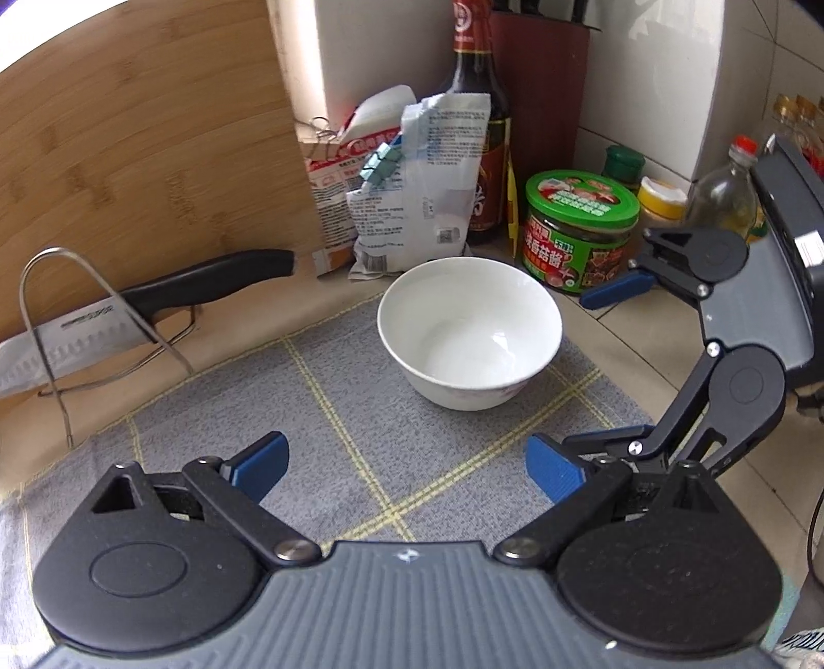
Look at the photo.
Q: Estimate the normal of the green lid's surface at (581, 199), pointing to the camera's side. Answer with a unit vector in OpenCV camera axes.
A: (-0.11, -0.69, -0.72)
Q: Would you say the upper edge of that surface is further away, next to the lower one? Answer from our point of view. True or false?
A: True
